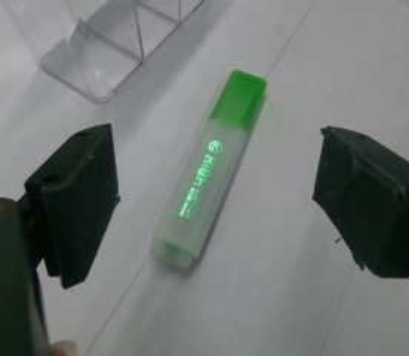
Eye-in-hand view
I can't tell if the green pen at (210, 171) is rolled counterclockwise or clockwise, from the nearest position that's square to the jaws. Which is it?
CW
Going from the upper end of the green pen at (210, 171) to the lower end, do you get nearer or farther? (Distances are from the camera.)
Nearer
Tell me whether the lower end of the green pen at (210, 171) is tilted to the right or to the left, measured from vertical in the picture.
Left
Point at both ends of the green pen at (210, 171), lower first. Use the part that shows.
(169, 265) and (252, 74)
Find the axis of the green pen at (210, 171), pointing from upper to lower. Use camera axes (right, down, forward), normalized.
[-0.37, 0.85, -0.38]
